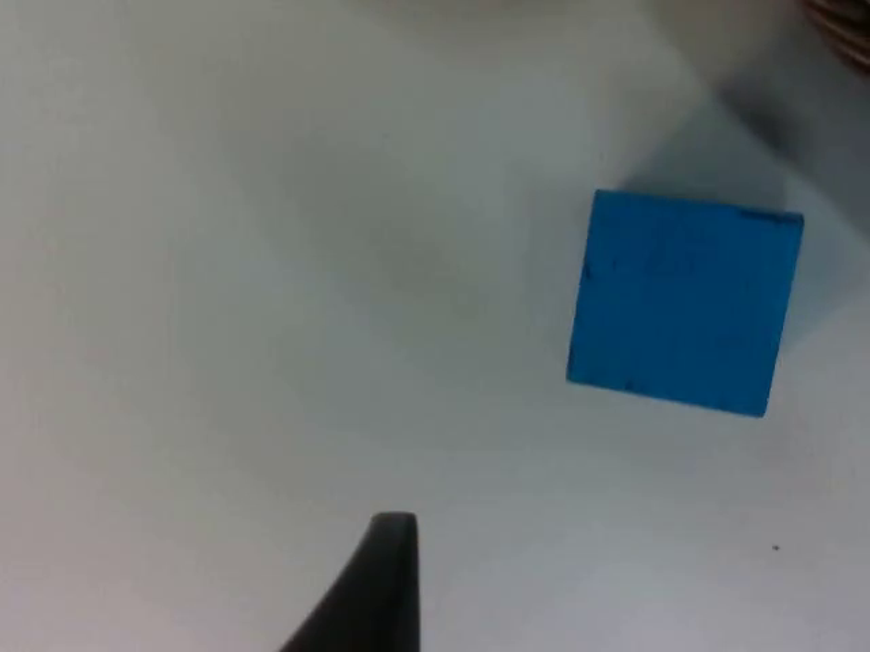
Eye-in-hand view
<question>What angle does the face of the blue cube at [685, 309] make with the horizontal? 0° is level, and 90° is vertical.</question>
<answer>1°.</answer>
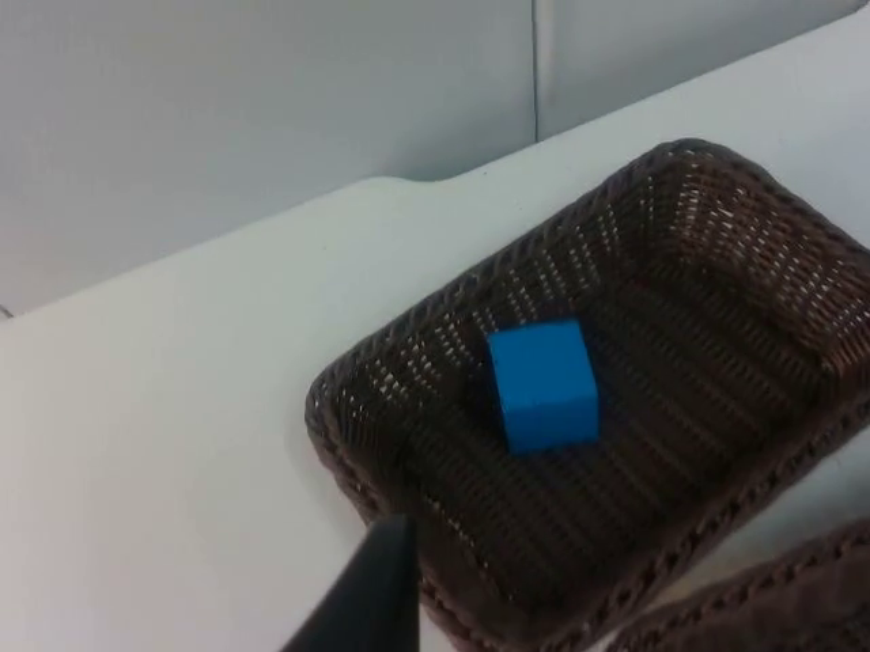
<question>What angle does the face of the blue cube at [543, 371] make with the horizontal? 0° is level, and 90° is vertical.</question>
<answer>3°.</answer>
